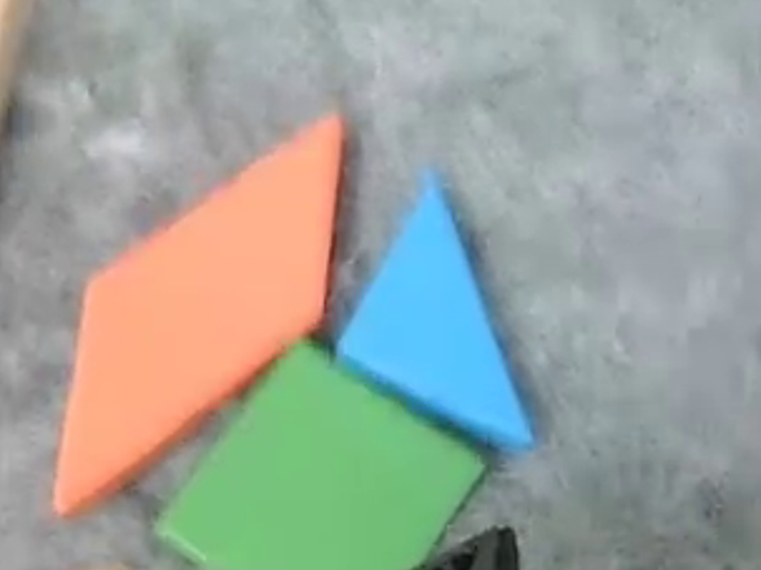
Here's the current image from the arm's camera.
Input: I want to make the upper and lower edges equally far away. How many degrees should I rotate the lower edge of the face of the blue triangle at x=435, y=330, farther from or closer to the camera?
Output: turn it 17 degrees farther from the camera
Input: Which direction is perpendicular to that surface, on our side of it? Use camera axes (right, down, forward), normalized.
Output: (-0.03, -0.34, -0.94)
